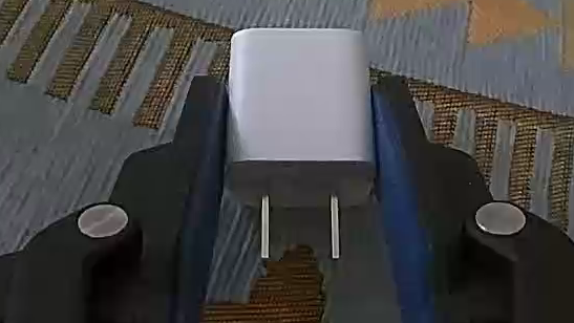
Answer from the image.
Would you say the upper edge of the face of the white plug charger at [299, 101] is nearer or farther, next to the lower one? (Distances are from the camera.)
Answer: farther
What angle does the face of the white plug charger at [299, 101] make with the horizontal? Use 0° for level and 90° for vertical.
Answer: 6°
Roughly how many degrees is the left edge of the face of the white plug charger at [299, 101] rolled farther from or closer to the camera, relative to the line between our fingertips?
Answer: closer by 2°
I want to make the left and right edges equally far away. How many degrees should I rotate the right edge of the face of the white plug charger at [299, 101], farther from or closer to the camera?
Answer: turn it closer to the camera by 3°
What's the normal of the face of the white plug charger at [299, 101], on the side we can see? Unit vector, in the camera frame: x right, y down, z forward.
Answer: [0.03, -0.39, -0.92]
